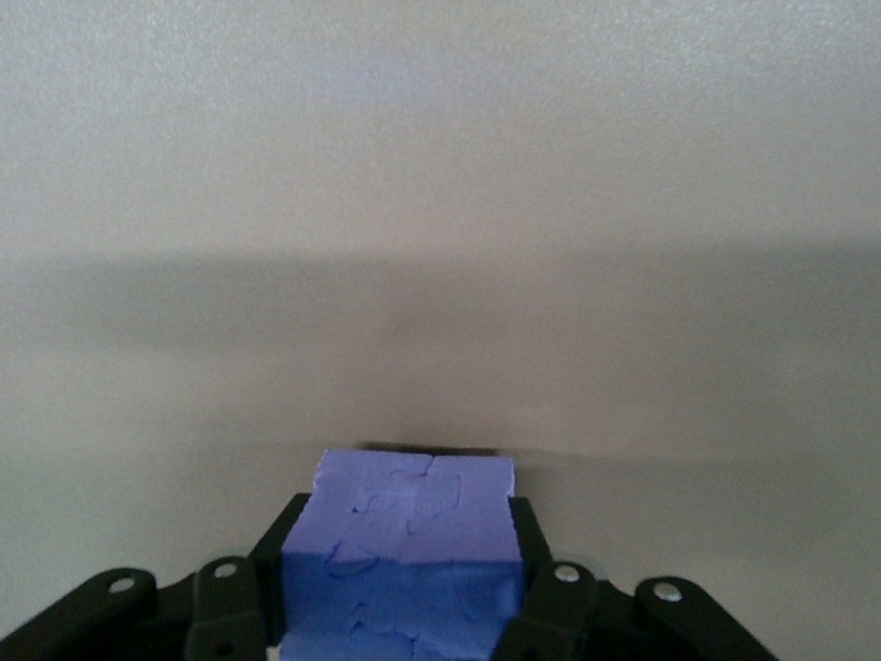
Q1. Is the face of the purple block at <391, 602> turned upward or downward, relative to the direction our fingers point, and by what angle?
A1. 0 degrees

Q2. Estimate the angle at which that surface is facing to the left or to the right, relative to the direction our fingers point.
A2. 1 degree left

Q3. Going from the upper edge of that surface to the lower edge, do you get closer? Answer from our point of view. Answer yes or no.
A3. No

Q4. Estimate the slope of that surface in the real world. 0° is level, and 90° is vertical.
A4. 14 degrees

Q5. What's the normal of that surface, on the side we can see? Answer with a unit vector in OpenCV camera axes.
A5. x=-0.03, y=0.08, z=-1.00

